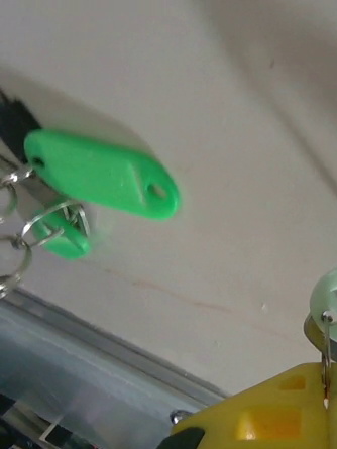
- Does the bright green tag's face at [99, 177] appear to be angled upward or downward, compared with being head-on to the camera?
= Downward.
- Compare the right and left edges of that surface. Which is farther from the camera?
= The left edge.
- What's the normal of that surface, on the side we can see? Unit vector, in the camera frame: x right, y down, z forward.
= (-0.55, 0.61, -0.58)
